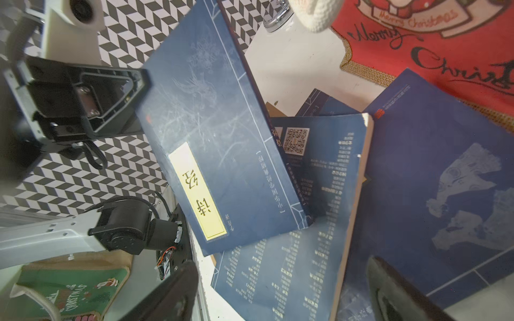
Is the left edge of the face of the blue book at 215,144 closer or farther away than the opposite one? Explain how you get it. Normal (right, down, forward): x=-0.43, y=0.20, z=-0.88
Result: Farther away
